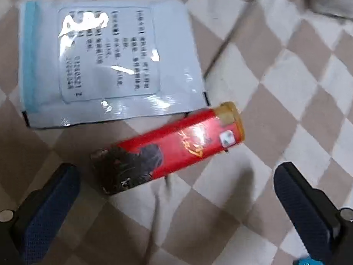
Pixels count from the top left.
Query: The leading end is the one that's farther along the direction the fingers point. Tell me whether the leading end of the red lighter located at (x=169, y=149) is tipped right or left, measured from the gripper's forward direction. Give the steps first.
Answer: Ends: right (x=240, y=116); left (x=97, y=178)
Axis, left to right (right, down, forward): [0.90, -0.39, 0.19]
Fingers: [-0.01, -0.40, 0.92]
Result: right
